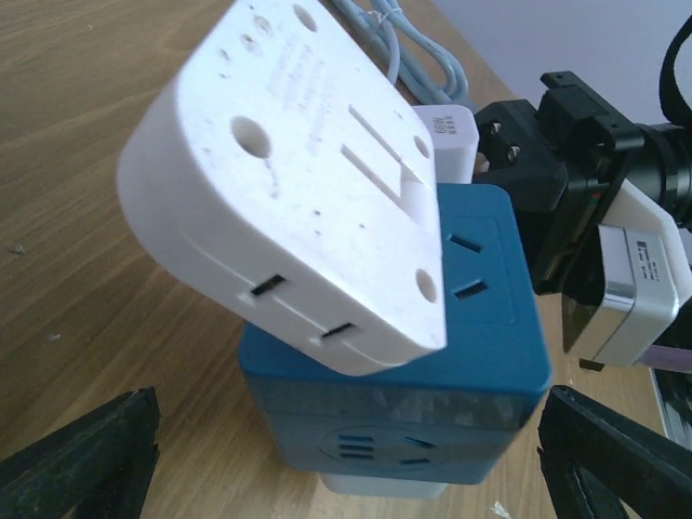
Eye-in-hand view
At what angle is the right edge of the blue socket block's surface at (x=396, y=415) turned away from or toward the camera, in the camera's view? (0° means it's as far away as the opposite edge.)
2° toward
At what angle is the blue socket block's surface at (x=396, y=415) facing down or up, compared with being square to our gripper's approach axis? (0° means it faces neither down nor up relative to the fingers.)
20° down
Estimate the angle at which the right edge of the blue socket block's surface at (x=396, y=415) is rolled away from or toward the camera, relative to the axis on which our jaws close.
5° toward
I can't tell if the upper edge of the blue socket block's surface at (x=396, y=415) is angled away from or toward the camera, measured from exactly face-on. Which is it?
toward
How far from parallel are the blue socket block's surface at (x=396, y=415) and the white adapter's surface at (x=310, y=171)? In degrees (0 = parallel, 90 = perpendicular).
86°
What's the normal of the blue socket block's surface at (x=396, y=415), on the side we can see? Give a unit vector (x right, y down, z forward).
x=-0.08, y=0.71, z=-0.70
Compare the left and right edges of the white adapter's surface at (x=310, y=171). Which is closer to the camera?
left
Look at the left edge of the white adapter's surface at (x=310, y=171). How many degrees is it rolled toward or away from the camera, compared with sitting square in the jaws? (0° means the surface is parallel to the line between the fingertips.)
46° toward
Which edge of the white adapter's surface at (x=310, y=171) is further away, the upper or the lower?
upper
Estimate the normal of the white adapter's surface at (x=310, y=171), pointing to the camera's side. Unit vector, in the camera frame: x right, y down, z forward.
x=0.72, y=-0.39, z=-0.58
